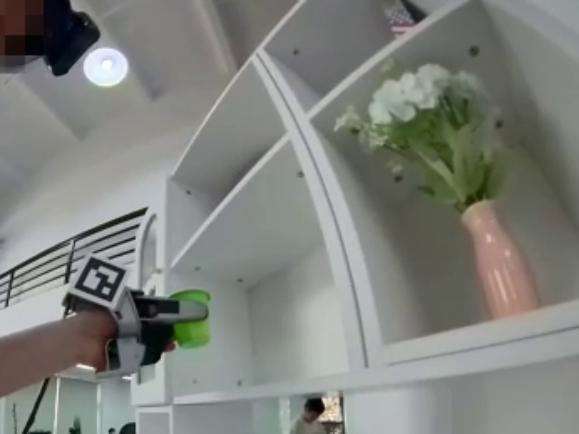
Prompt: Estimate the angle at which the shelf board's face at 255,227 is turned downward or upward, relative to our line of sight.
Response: 50 deg downward.

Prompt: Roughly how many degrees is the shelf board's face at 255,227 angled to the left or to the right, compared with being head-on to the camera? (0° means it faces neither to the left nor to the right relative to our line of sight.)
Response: 10 deg to the right.

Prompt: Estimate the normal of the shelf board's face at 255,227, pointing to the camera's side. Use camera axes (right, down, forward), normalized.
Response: (0.17, 0.75, -0.64)

